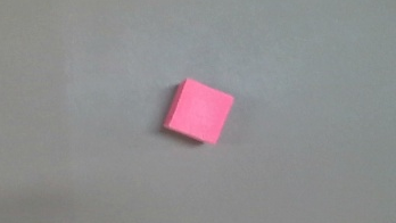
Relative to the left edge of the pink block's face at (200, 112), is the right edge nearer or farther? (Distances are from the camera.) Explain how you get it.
Normal (right, down, forward): x=0.17, y=-0.01, z=-0.98
Result: farther
